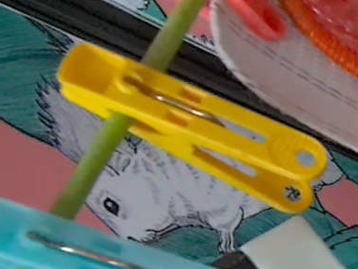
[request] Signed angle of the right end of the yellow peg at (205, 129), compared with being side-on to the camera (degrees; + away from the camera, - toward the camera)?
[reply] -4
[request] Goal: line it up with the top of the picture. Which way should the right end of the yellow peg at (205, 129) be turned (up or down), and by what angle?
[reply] Turn it 26 deg up.
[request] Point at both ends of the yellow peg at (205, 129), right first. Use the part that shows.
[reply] (319, 184) and (63, 60)
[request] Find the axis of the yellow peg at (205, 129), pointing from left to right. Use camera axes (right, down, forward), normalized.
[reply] [0.90, 0.42, -0.09]
